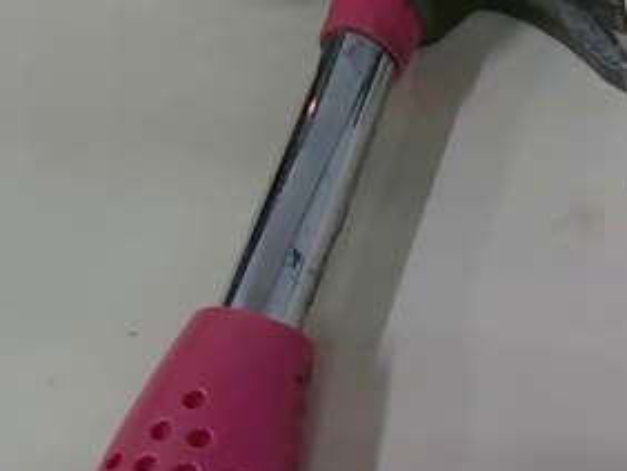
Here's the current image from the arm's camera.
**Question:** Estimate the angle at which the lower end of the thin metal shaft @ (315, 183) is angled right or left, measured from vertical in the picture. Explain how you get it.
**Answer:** Ends: lower (260, 319); upper (374, 42)
Result: 22° left.

